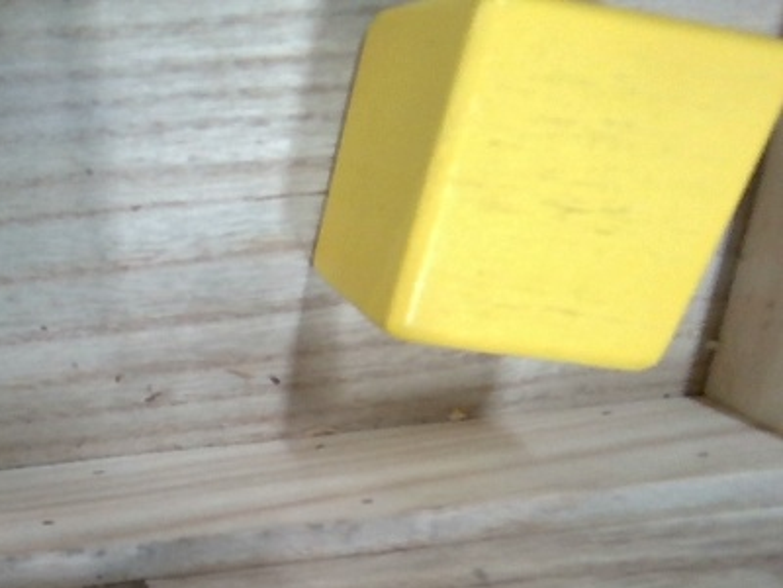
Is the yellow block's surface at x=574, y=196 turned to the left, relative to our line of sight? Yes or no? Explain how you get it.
Normal (right, down, forward): (0.33, 0.20, -0.92)
Result: no
